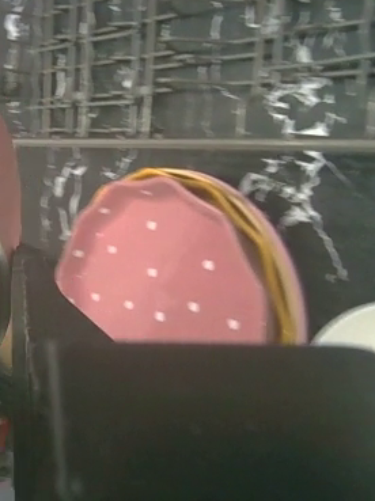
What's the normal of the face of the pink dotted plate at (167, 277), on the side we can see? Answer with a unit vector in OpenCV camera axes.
x=-0.65, y=0.05, z=-0.75

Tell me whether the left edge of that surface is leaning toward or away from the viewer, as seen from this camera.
Away

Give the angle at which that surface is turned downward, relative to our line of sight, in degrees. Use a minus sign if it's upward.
6

